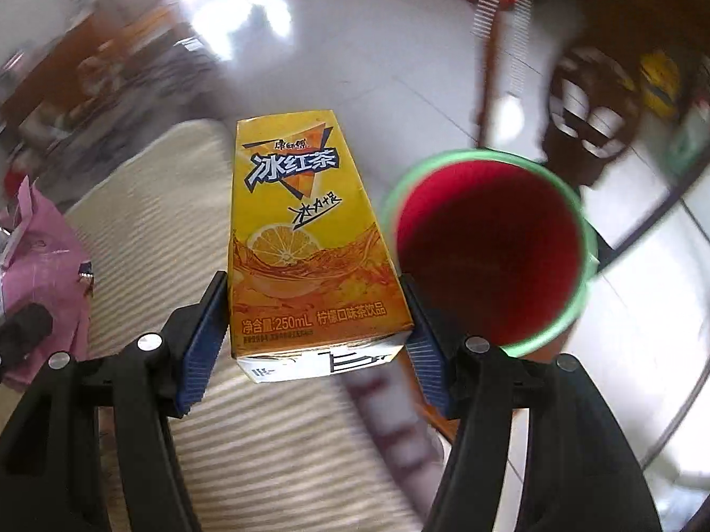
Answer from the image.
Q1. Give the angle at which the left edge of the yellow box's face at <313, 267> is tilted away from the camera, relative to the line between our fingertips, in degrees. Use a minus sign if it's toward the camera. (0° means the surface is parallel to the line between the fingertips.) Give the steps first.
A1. Normal (right, down, forward): (0.07, -0.55, -0.83)
Line between the fingertips: (0.99, -0.01, 0.13)
Result: 2

